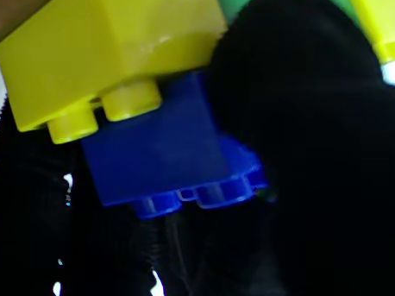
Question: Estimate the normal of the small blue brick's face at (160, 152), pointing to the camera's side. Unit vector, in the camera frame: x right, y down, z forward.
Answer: (-0.37, 0.27, -0.89)

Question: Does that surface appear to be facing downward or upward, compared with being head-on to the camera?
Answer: Down.

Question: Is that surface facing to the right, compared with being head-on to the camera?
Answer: No.

